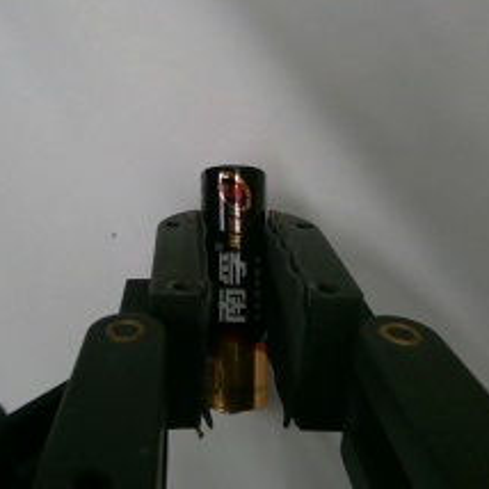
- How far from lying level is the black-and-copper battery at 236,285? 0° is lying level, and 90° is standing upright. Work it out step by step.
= Ends: lower 238,412; upper 233,165
Axis, upper to lower (right, down, forward): (0.02, 1.00, -0.02)
Up: (-0.11, -0.14, -0.98)
Result: 7°
